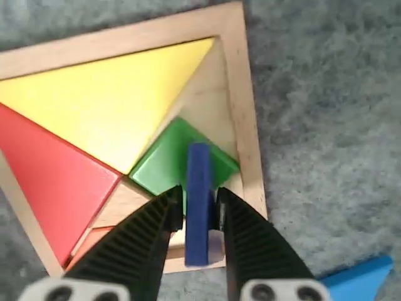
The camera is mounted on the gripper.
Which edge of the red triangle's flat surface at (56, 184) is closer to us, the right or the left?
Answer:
right
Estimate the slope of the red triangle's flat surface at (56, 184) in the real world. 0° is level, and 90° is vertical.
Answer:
2 degrees
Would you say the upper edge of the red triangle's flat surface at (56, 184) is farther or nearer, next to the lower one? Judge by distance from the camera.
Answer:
nearer
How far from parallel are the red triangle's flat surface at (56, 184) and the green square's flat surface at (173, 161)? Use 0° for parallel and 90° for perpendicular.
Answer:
6 degrees
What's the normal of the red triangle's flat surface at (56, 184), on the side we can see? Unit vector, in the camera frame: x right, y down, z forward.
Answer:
(-0.09, 0.40, -0.91)
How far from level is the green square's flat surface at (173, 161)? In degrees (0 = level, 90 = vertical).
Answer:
5 degrees
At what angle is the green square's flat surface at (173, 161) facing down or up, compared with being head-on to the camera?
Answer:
down by 24 degrees
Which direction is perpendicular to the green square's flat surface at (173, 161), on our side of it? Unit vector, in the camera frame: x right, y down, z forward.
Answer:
(0.01, 0.37, -0.93)
